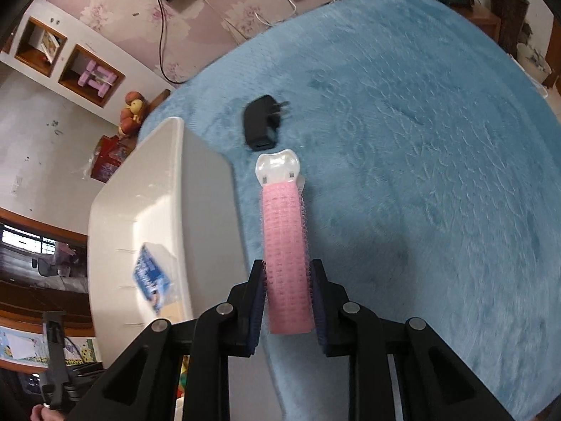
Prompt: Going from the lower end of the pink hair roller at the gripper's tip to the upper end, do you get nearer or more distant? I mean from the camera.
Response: More distant.

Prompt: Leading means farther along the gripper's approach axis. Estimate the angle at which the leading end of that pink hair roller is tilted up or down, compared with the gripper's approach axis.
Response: Up by 45 degrees.

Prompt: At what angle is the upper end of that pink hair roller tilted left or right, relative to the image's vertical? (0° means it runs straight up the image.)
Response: Left by 4 degrees.

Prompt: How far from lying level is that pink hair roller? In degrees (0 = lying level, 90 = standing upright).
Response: 12 degrees.

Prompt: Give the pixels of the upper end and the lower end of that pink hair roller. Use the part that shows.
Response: [278, 149] and [290, 334]

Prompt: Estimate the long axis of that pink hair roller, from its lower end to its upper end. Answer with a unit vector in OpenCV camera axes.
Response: (-0.05, -0.86, 0.50)

